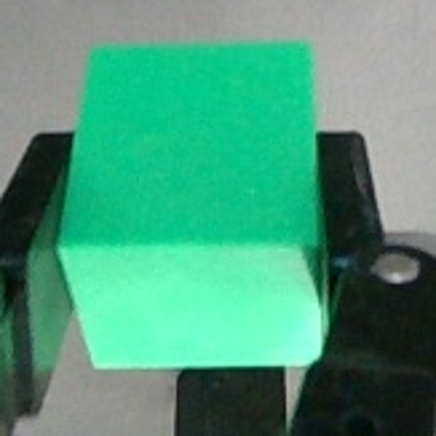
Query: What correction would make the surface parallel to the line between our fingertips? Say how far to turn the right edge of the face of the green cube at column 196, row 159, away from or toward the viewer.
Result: 0 degrees
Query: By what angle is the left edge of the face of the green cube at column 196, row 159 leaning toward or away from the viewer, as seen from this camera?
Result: 5 degrees away
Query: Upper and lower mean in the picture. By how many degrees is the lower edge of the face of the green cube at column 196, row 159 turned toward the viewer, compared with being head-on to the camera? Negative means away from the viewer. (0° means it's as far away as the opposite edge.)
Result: 35
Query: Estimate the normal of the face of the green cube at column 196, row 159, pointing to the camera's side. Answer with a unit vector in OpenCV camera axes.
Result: [-0.05, -0.53, -0.85]
